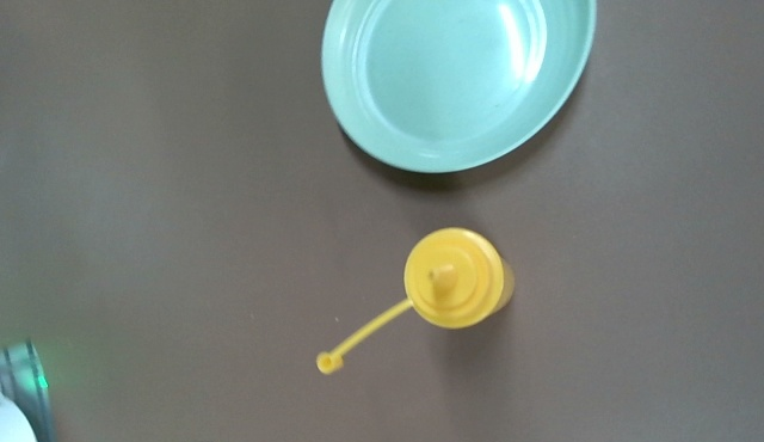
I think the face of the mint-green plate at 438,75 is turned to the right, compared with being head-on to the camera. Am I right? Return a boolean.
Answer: False
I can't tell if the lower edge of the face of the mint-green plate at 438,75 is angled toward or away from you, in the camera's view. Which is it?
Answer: Toward me.
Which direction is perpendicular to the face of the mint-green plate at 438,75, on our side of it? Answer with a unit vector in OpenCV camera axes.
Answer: x=-0.32, y=-0.15, z=-0.94
